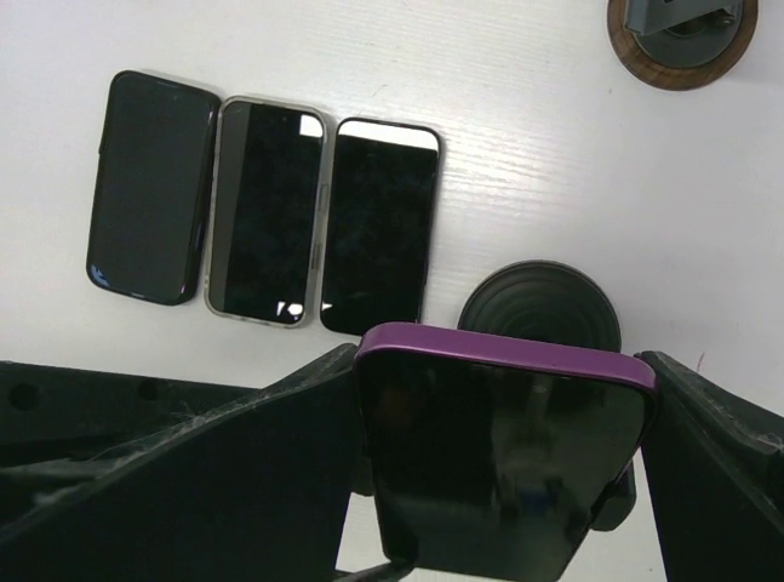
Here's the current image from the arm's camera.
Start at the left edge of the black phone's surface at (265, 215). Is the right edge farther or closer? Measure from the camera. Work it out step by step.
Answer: Normal (right, down, forward): [-0.26, 0.16, -0.95]
Result: Closer
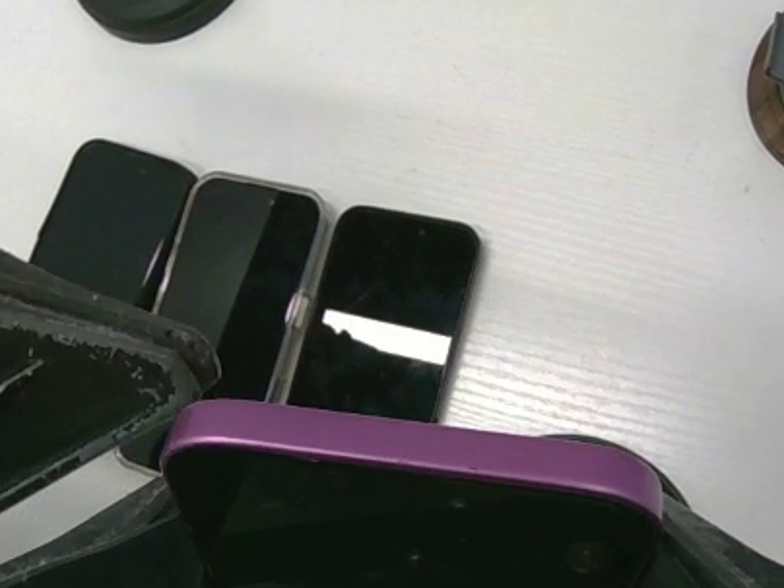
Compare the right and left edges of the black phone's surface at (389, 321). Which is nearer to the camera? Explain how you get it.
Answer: Normal (right, down, forward): [-0.30, -0.24, -0.93]
Result: The right edge
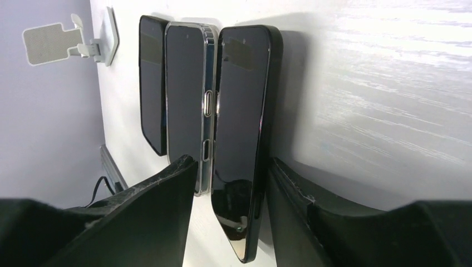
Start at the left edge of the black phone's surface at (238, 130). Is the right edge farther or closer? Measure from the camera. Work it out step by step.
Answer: Normal (right, down, forward): [-0.81, 0.12, -0.57]
Result: Closer
